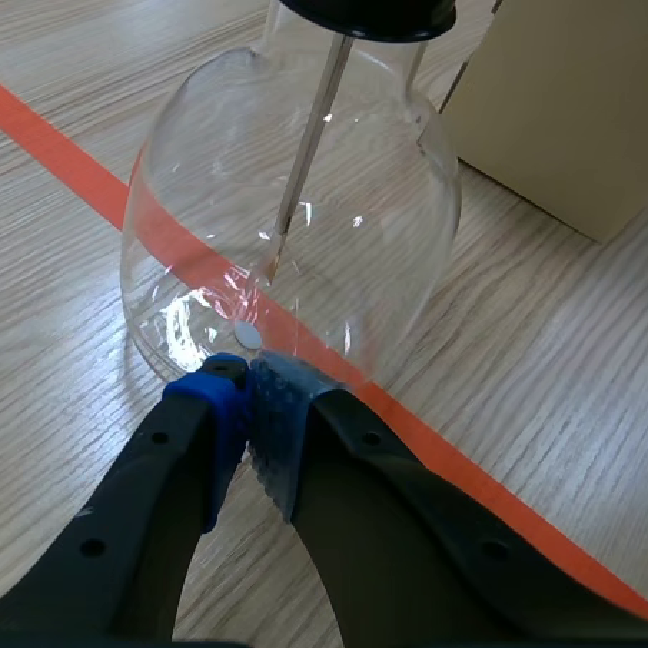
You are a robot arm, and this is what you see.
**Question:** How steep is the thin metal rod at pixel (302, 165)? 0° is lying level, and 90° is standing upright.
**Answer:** 71°

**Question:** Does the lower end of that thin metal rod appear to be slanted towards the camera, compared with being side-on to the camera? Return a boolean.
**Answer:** False

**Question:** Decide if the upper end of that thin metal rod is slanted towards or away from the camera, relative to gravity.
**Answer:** Away from the camera

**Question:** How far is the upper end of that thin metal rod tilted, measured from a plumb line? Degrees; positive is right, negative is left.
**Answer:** 2

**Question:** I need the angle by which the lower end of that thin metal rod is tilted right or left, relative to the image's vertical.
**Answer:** Left by 18°

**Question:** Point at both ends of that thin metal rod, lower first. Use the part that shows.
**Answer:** (265, 278) and (344, 35)

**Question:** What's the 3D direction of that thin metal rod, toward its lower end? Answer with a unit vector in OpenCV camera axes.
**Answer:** x=-0.33, y=0.80, z=0.51

